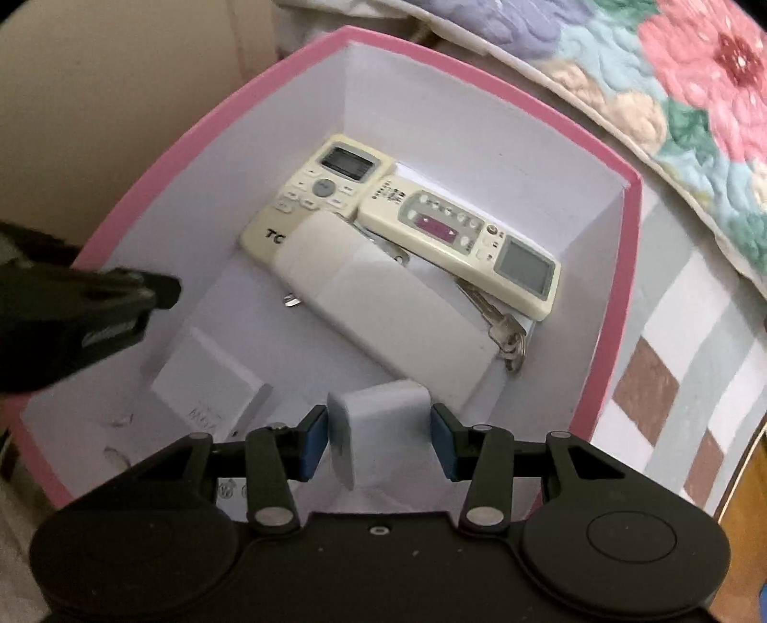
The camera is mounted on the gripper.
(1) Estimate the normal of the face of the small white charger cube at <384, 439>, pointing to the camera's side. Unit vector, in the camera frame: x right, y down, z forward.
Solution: [0.32, 0.15, -0.94]
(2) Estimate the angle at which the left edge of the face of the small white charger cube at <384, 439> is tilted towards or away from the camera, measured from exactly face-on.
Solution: 21° towards
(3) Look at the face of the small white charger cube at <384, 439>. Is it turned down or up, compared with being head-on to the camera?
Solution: Down
